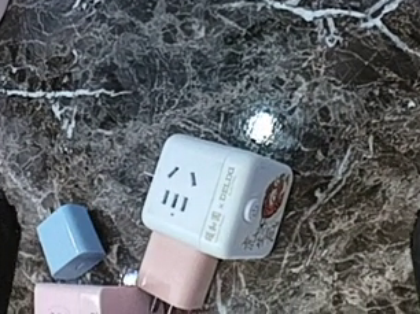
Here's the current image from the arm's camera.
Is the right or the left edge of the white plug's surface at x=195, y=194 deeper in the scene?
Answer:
the left edge
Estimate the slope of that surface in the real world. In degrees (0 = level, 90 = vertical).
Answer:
1 degree
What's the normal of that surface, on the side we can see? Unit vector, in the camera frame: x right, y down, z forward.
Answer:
[-0.54, -0.19, -0.82]
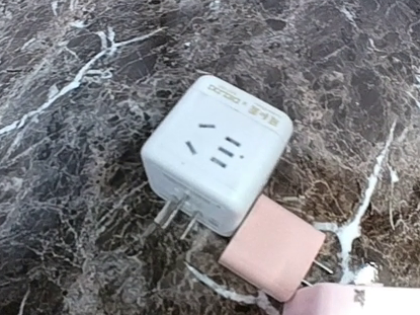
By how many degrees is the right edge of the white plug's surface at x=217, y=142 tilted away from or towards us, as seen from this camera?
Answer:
3 degrees away from us
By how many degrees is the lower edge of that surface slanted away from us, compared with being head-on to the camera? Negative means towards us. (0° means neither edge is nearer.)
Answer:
-28
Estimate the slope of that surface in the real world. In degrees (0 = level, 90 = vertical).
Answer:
2 degrees
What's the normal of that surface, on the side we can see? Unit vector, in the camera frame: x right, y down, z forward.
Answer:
[0.03, -0.42, -0.91]
